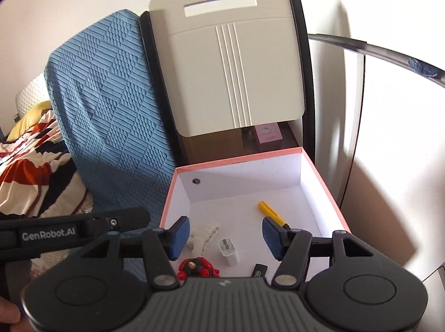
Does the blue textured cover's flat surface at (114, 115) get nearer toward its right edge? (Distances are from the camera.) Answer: yes
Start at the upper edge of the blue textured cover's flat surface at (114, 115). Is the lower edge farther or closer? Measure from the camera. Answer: farther
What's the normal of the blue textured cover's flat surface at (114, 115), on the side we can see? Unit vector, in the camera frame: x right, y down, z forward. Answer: (-0.10, 0.50, -0.86)
